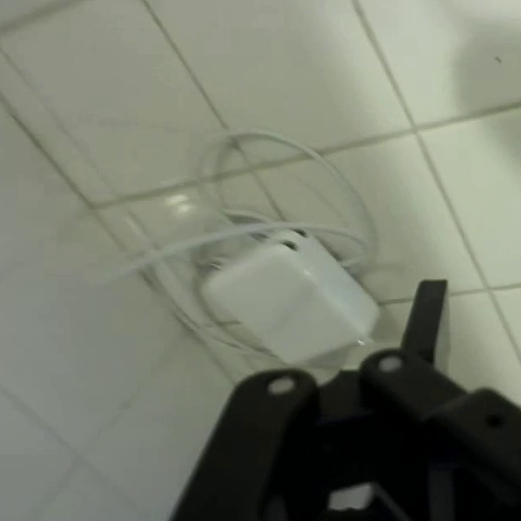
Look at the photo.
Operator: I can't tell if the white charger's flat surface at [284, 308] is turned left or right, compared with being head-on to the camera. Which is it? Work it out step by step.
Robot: Normal (right, down, forward): x=-0.52, y=0.57, z=-0.64
Result: Left
